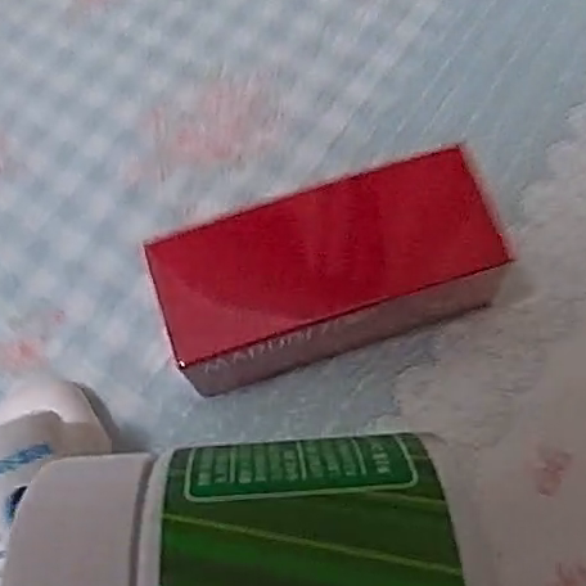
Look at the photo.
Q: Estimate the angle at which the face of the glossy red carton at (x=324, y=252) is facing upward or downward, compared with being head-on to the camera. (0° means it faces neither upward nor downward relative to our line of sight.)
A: up by 24°
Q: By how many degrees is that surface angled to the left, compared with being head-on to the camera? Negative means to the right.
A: 3
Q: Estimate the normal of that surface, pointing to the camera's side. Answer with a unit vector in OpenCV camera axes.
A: (-0.08, -0.35, -0.93)
